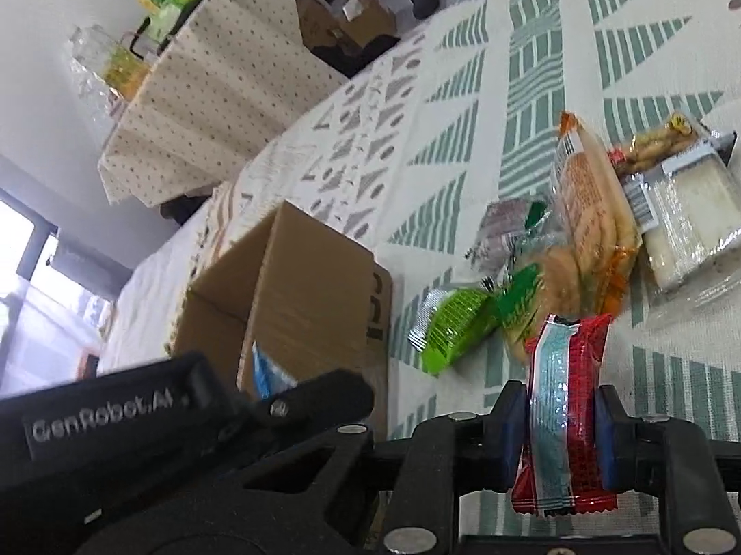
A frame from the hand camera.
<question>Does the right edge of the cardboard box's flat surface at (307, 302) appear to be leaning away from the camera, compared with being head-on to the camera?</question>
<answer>yes</answer>
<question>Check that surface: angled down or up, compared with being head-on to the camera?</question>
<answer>up</answer>
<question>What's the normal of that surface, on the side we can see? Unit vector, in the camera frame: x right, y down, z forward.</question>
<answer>x=0.62, y=-0.41, z=-0.67</answer>
